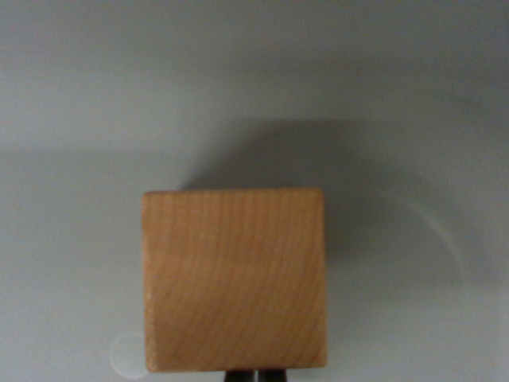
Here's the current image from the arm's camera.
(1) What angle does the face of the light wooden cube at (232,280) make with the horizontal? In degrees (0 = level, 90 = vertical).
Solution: 2 degrees
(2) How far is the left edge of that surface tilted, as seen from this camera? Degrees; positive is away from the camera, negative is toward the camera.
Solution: 3
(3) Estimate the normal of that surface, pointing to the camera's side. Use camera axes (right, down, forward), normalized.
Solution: (-0.01, 0.02, -1.00)
